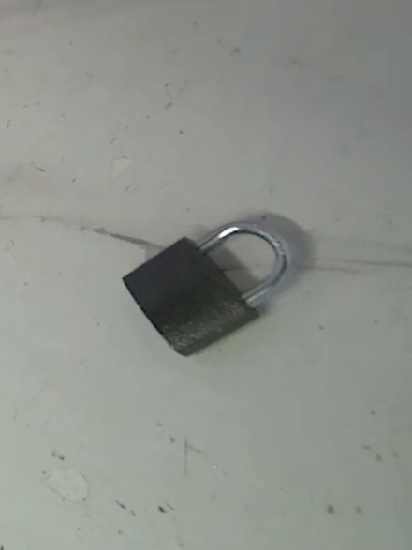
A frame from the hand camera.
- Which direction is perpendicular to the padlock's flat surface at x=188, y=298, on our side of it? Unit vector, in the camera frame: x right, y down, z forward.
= [-0.37, -0.25, -0.89]
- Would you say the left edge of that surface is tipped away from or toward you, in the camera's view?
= away
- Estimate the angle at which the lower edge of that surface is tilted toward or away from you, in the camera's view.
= toward by 14°
